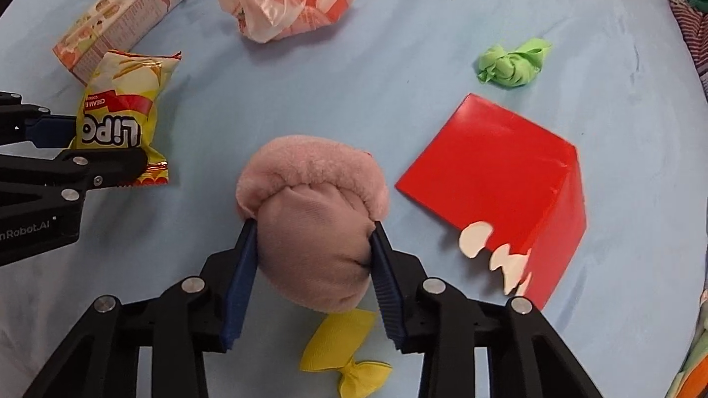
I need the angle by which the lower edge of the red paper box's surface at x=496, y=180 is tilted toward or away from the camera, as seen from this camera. 30 degrees toward
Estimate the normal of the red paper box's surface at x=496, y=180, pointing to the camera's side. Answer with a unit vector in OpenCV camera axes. [-0.28, -0.45, -0.85]
